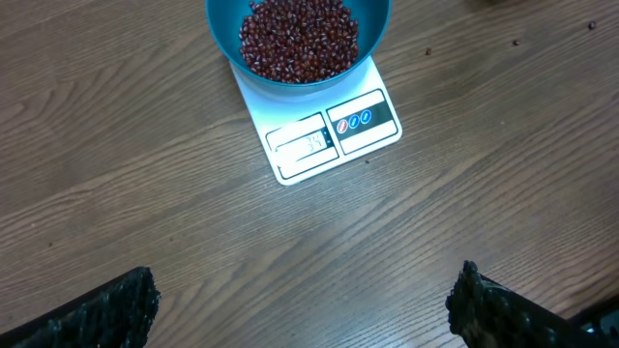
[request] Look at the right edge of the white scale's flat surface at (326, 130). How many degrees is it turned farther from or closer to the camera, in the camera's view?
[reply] 5 degrees farther.
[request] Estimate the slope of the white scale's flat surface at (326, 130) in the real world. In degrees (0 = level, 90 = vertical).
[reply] 7 degrees.
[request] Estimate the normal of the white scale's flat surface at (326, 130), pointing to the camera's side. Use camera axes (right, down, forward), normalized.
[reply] (0.04, -0.02, -1.00)
